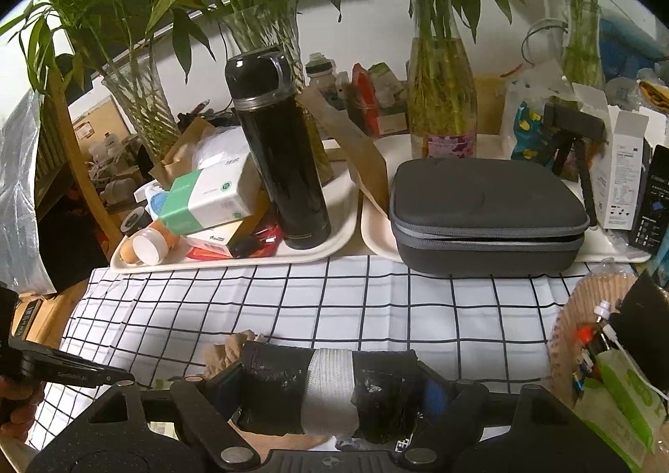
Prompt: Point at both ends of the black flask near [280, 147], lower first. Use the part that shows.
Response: [312, 248] and [249, 49]

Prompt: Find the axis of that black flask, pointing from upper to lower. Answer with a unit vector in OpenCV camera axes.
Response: (0.17, 0.71, 0.68)

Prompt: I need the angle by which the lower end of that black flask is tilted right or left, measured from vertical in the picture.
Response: 18 degrees right

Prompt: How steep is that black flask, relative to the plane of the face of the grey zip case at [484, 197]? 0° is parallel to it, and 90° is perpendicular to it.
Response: 83 degrees

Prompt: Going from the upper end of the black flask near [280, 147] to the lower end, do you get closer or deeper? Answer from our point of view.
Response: Deeper

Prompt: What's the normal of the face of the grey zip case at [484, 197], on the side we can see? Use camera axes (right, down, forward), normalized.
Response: (-0.24, -0.77, -0.59)

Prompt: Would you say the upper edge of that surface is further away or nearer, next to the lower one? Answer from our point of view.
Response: Further away

